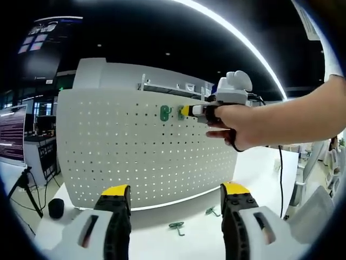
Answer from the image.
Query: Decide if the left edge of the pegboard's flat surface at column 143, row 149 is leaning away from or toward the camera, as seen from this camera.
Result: Toward the camera.
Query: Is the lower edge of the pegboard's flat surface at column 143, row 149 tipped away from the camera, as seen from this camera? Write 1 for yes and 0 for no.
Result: 1
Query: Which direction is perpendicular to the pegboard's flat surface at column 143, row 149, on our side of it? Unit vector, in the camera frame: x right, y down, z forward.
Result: (0.43, 0.08, -0.90)
